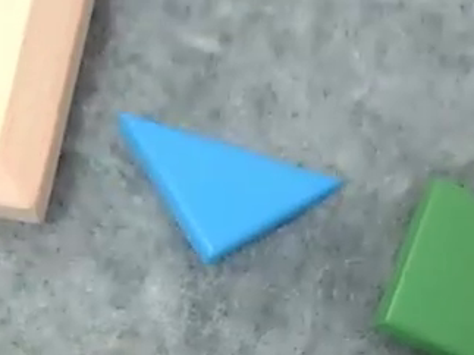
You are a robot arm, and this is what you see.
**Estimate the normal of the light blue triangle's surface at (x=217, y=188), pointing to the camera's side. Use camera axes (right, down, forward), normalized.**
(0.16, -0.38, -0.91)

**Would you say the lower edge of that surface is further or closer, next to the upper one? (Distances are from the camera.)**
closer

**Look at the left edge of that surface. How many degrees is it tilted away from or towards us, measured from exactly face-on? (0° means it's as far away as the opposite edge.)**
towards us by 8°

